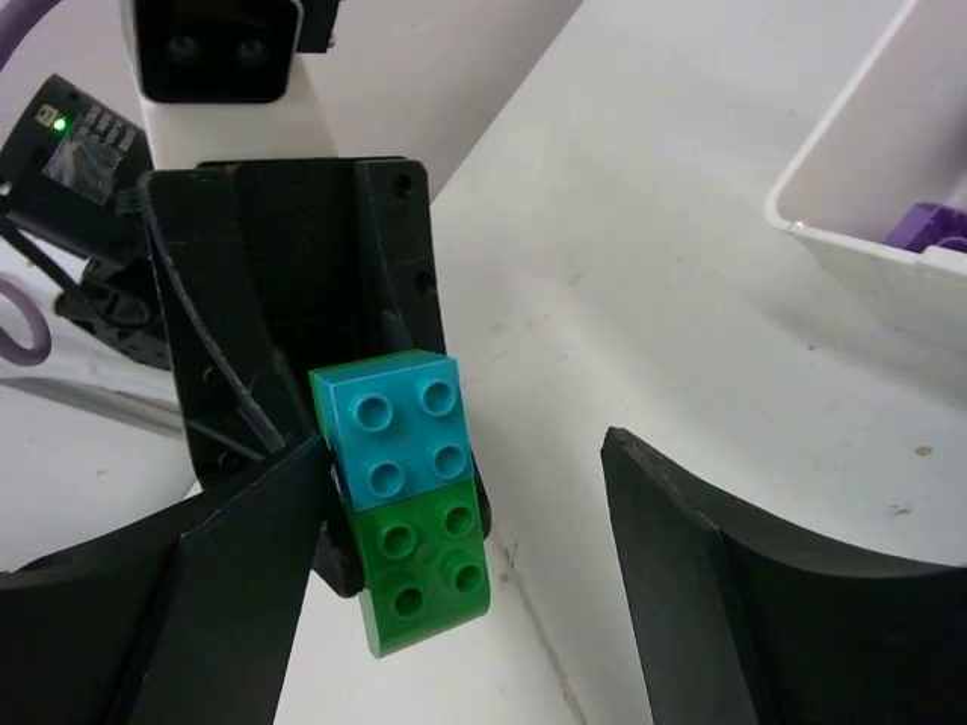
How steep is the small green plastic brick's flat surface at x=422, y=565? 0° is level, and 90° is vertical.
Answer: 76°
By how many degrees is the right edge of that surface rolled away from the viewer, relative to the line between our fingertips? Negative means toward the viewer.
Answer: 21
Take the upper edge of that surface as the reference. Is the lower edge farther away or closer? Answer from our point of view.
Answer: farther away
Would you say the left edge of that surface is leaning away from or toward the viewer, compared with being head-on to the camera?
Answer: toward the viewer
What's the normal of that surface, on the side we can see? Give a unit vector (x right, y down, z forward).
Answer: [0.35, 0.14, -0.93]
